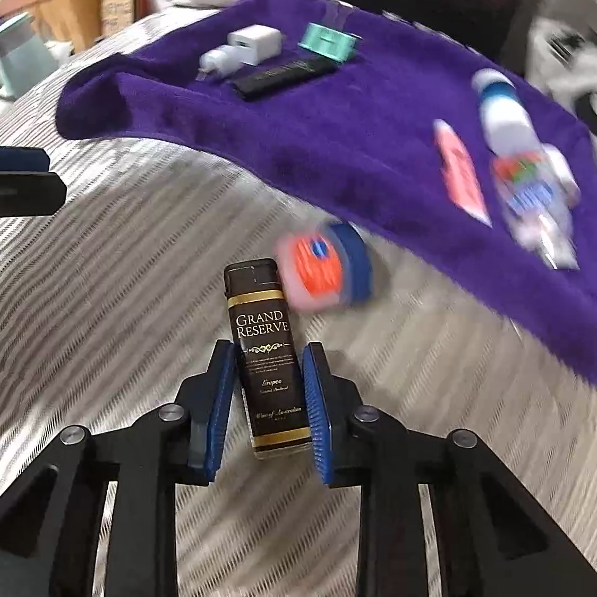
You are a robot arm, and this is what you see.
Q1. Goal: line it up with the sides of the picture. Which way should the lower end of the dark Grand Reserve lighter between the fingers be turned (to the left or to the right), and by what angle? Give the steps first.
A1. Ends: lower (288, 453); upper (245, 261)
Result: Turn it 13 degrees left.

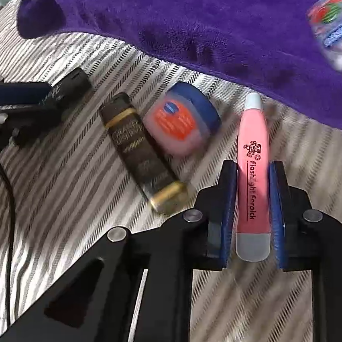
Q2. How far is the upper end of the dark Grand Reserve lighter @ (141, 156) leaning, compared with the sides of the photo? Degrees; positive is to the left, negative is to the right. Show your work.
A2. Ends: upper (110, 98); lower (177, 211)
Result: 31

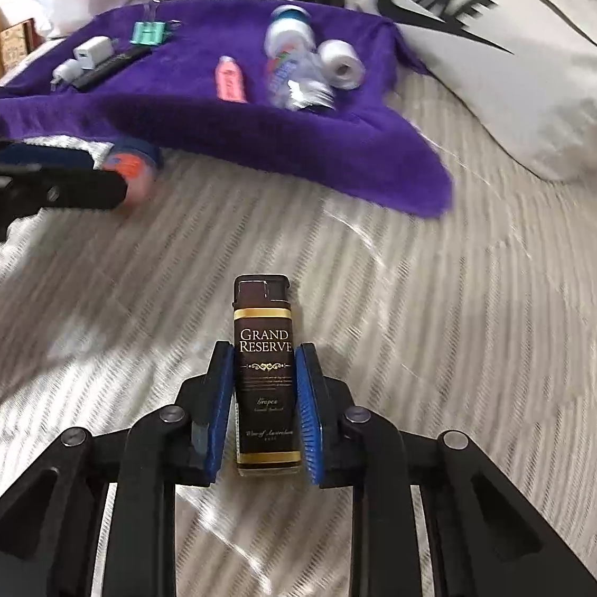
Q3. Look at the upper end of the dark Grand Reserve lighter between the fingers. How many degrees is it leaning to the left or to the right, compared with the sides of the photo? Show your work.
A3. Ends: upper (261, 274); lower (271, 473)
Result: 3 degrees left.

